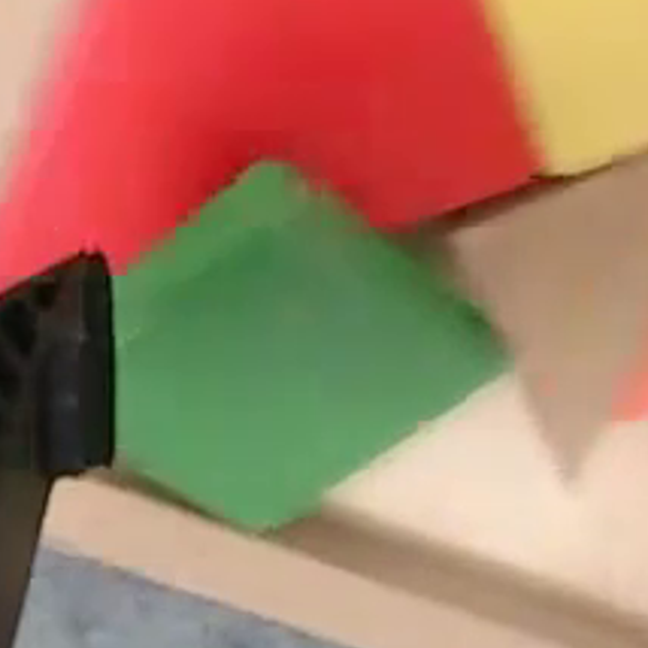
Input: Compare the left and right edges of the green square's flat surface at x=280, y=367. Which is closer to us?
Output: left
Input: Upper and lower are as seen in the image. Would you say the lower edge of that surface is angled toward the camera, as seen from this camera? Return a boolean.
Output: false
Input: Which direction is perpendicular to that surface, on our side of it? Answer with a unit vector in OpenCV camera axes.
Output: (0.13, 0.68, -0.72)
